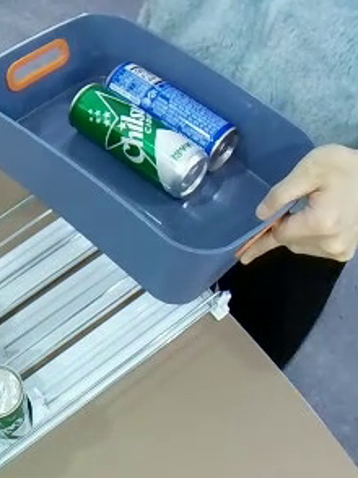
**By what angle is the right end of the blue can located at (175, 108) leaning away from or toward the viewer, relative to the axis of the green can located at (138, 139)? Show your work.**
Ends: right (235, 150); left (113, 69)
Axis, left to right (right, down, forward): (0.75, 0.61, -0.26)
Other ends: right (200, 184); left (74, 97)
Other axis, left to right: (0.75, 0.61, -0.26)
Result: 0 degrees.

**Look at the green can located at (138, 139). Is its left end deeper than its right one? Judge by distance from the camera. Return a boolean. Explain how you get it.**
Ends: left (74, 97); right (200, 184)
Axis, right to left (right, down, forward): (-0.75, -0.61, 0.26)
Result: True

